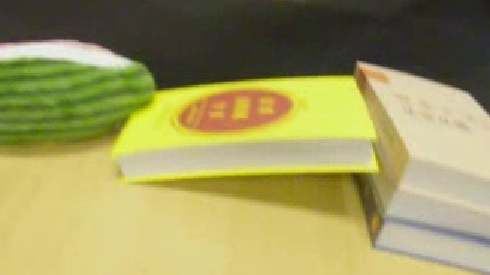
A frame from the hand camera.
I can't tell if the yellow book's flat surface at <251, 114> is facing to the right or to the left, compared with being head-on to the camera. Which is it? to the left
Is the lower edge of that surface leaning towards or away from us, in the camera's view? towards us
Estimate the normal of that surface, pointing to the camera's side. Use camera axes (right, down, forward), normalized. (-0.17, -0.86, -0.49)
